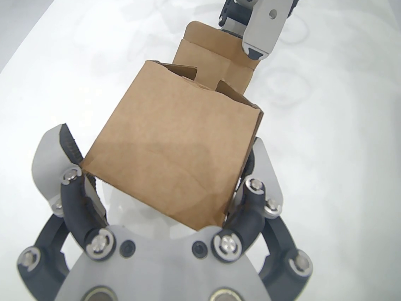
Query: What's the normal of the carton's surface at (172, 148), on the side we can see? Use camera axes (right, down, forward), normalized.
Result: (0.25, -0.20, -0.95)
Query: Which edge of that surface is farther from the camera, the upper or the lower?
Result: The upper edge.
